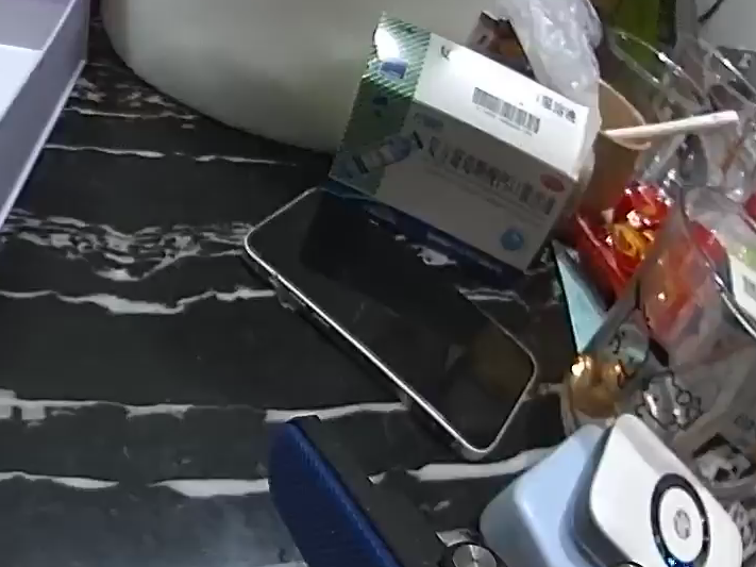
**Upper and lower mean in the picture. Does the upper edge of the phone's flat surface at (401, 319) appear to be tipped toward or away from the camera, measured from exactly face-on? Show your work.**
Normal (right, down, forward): [0.39, -0.65, -0.66]
Result: Away.

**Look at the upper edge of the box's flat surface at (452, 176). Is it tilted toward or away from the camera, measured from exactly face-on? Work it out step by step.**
Normal (right, down, forward): [-0.21, 0.62, -0.75]
Result: Toward.

